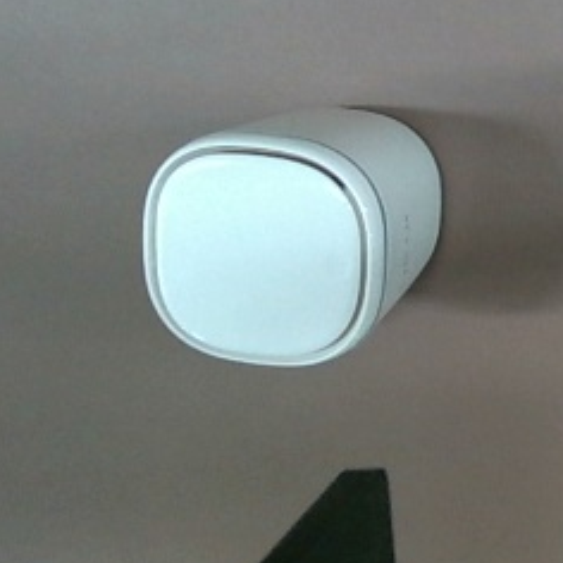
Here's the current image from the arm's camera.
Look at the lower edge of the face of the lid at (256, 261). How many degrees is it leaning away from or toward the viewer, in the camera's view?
18 degrees away.
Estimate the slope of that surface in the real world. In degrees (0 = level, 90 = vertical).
2 degrees.
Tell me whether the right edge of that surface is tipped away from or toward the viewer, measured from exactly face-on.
Toward.
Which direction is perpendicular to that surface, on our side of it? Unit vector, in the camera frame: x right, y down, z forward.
[-0.42, 0.30, -0.86]
